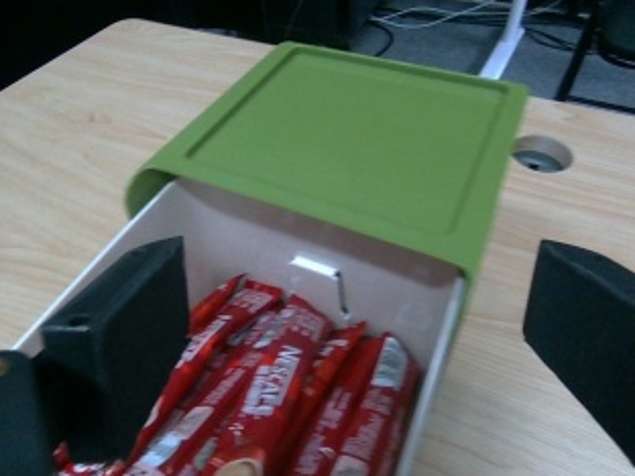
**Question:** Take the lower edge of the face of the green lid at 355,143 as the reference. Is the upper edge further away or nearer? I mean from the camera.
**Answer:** Further away.

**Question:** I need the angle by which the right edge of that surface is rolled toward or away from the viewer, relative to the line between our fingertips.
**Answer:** 3° toward the viewer.

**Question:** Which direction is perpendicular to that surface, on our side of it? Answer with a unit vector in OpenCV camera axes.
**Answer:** (-0.04, -0.67, -0.74)

